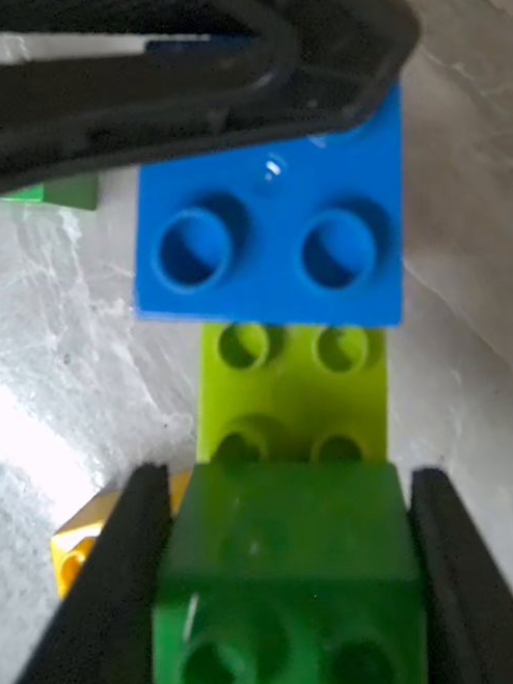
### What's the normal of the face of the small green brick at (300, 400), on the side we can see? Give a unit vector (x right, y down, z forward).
[-0.14, 0.19, -0.97]

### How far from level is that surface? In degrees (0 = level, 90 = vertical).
5 degrees

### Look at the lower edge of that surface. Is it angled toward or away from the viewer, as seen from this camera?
Away from the viewer

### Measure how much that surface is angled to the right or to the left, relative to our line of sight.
To the left by 5 degrees

